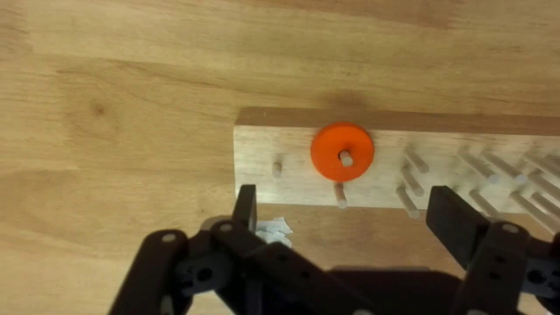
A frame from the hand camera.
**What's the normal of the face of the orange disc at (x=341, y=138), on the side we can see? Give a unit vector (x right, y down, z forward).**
(-0.10, 0.46, -0.88)

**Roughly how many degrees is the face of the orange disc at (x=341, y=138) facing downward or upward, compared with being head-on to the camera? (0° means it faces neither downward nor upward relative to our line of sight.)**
Downward by 24°

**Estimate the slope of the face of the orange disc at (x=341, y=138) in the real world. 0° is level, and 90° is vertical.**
6°

